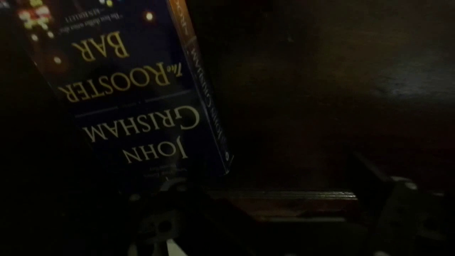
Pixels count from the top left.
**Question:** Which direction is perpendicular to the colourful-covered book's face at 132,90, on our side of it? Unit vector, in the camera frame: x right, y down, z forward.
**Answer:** (-0.04, 0.53, -0.85)

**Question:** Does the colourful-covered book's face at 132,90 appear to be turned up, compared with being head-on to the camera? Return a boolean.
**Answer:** False

